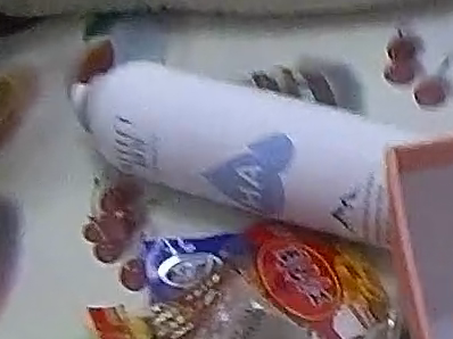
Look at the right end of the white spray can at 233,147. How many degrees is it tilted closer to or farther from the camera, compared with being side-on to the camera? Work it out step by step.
Ends: right 399,197; left 71,93
Axis, left to right (right, down, forward): [0.87, 0.25, -0.43]
Result: Closer by 27°

